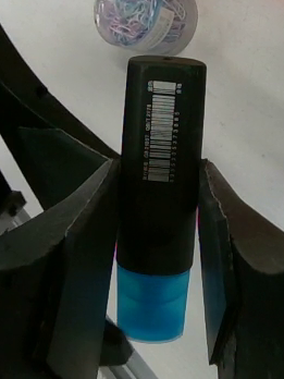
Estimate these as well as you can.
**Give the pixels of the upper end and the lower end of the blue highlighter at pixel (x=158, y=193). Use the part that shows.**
(x=164, y=57) and (x=152, y=342)

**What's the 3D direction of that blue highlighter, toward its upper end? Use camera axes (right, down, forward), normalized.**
x=0.02, y=-0.90, z=-0.42

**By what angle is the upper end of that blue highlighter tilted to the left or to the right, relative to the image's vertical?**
2° right

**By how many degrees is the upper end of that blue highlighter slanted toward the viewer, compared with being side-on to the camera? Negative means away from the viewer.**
28

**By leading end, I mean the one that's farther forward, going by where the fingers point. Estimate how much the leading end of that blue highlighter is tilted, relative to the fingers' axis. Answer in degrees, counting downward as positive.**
-55

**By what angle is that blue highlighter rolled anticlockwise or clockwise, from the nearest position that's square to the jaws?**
3° clockwise

